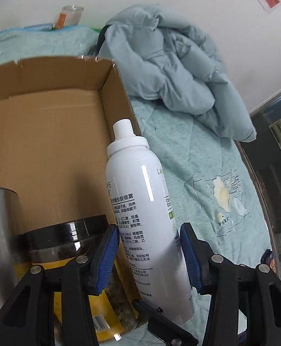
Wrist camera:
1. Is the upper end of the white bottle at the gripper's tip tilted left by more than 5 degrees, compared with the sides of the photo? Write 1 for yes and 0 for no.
1
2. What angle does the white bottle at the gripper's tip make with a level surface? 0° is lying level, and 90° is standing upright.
4 degrees
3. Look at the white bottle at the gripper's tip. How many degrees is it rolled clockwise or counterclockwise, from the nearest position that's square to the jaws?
18 degrees counterclockwise
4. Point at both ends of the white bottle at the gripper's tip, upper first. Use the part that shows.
x=118, y=120 and x=179, y=325
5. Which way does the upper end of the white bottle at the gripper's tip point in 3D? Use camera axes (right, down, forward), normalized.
[-0.27, -0.94, 0.19]
